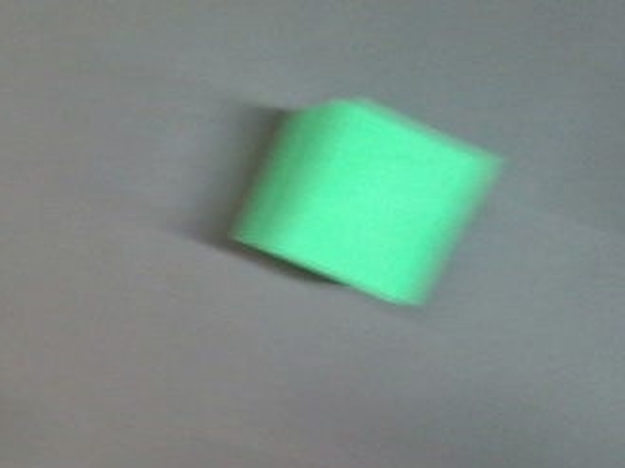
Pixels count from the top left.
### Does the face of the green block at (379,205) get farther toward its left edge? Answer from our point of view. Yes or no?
no

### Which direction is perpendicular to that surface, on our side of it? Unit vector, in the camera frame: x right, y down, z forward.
[0.32, 0.07, -0.95]

